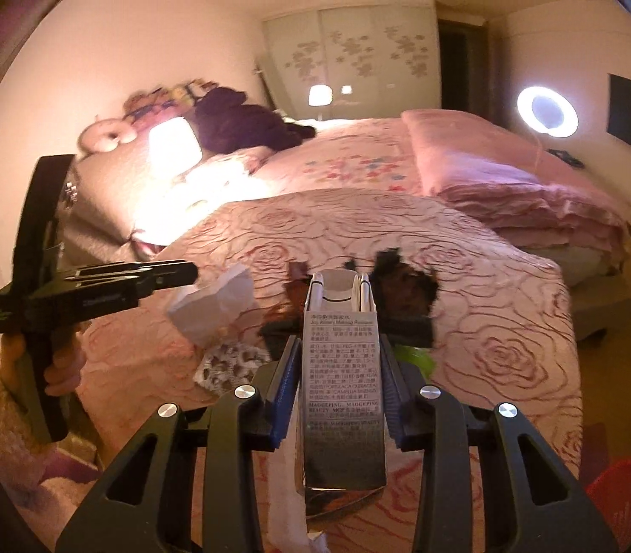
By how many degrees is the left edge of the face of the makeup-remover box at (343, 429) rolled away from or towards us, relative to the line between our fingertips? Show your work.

Normal (right, down, forward): x=-0.06, y=-0.56, z=-0.82
Line between the fingertips: x=1.00, y=0.00, z=-0.08
Result: 0°.

